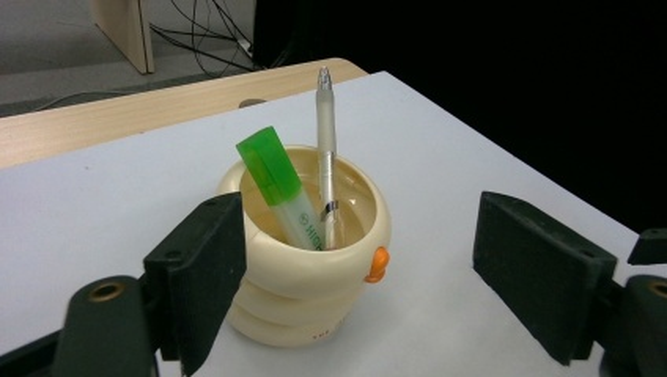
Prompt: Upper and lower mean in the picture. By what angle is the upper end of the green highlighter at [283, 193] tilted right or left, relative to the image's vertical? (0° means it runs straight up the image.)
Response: 28 degrees left

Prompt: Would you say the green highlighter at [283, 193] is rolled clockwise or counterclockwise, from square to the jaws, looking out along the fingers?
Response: counterclockwise

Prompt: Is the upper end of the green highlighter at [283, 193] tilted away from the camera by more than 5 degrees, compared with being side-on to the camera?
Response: no

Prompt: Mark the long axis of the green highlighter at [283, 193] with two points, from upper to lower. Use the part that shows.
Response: [252, 134] and [314, 252]

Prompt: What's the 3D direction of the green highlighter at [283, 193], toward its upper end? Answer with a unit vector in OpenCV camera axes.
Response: (-0.39, -0.85, -0.34)

